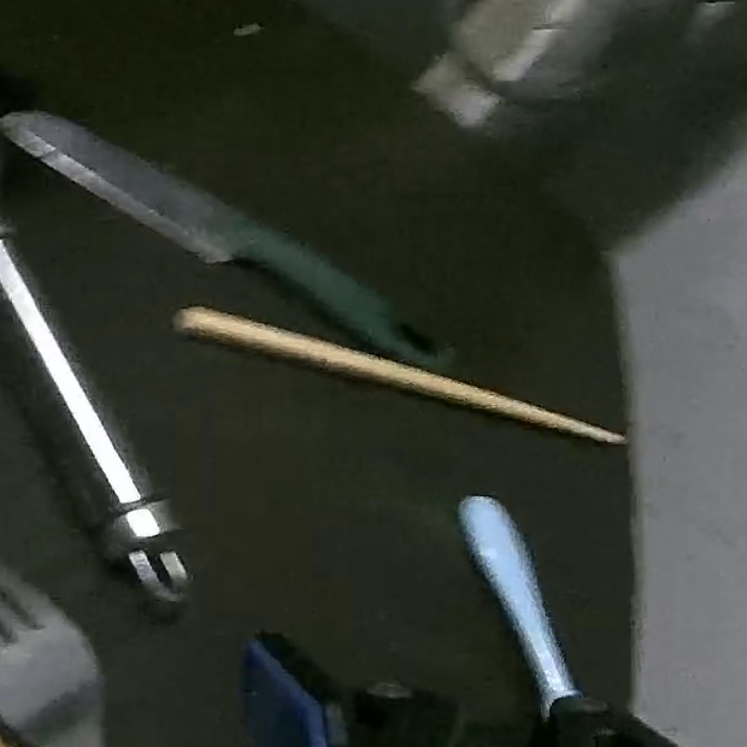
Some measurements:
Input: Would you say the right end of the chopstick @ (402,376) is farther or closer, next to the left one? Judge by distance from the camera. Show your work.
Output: Ends: right (624,443); left (175,316)
Axis, left to right (right, down, forward): x=0.74, y=0.19, z=0.65
Result: Farther
